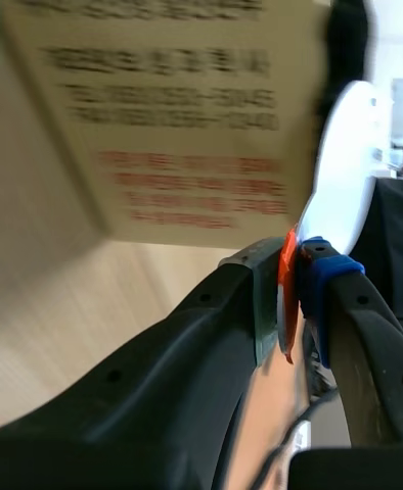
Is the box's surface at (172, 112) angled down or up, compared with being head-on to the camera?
down
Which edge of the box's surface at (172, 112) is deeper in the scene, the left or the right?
left
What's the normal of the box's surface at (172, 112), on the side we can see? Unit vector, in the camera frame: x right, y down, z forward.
[-0.34, 0.68, -0.65]
